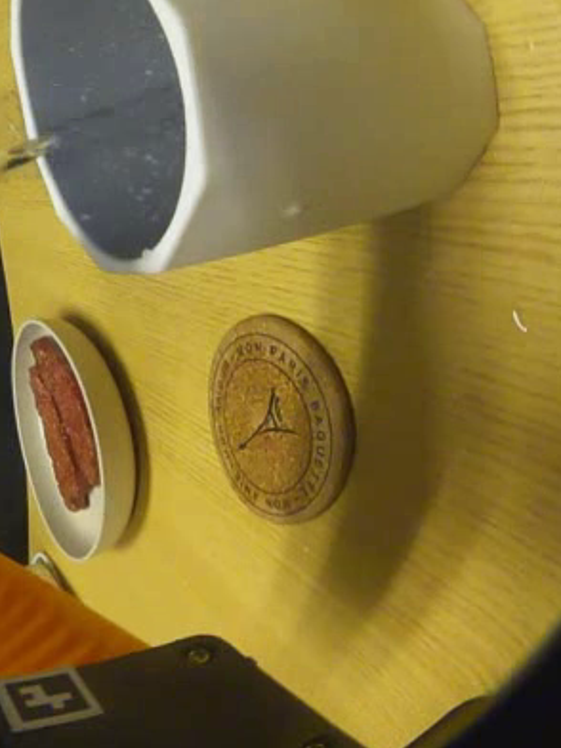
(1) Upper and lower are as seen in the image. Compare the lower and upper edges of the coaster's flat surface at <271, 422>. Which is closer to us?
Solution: The upper edge
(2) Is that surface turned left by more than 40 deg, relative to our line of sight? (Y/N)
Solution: Y
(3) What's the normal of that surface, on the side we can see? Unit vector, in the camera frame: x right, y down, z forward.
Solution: x=-0.79, y=0.21, z=-0.58
